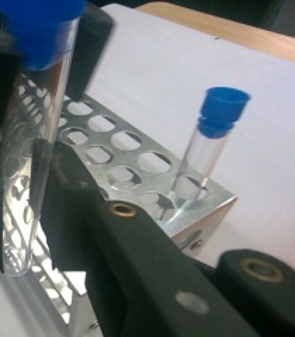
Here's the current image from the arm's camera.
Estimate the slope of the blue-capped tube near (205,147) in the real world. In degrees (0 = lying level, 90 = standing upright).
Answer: 88°.
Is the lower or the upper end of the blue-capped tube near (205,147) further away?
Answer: The lower end.
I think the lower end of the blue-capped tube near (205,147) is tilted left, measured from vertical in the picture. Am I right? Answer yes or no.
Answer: Yes.
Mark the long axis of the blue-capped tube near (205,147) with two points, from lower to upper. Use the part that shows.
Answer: (182,200) and (231,88)
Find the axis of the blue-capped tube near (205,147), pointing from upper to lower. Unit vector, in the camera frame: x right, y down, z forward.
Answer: x=-0.18, y=0.71, z=0.68
